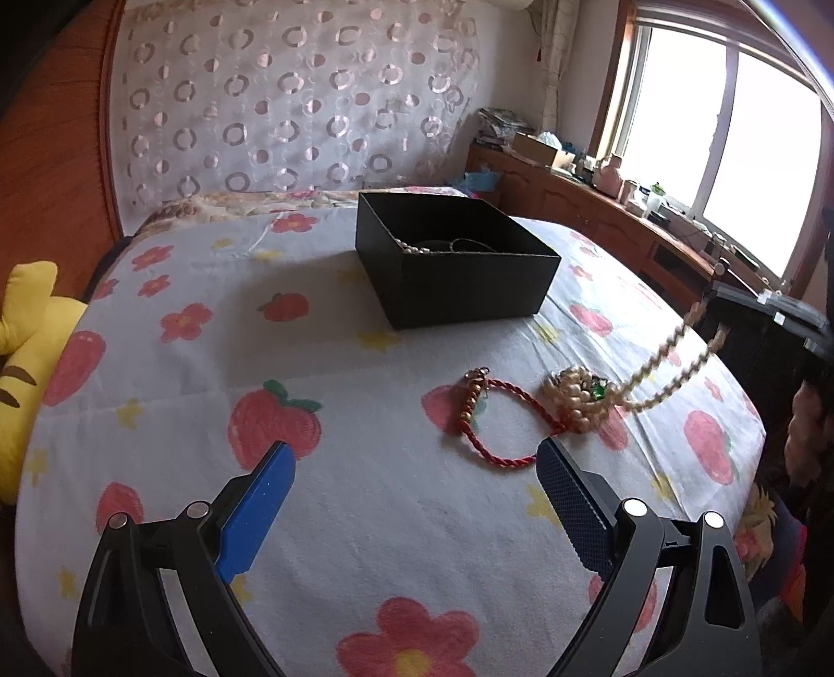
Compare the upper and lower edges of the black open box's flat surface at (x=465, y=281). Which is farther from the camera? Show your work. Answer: Normal (right, down, forward): [0.34, 0.66, -0.67]
Result: lower
